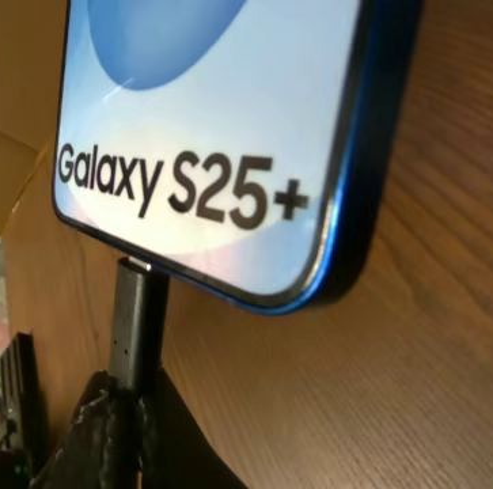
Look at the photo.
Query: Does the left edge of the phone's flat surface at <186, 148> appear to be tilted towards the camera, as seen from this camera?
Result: no
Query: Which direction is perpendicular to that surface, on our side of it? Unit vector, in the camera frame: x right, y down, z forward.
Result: [-0.62, -0.04, -0.79]
